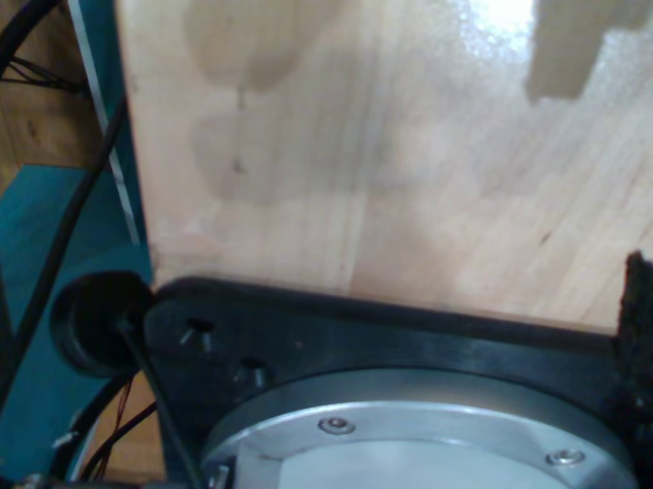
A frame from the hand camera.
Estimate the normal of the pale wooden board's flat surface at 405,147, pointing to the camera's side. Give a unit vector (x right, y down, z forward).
[-0.09, 0.68, -0.73]

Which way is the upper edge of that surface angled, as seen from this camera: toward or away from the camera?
toward

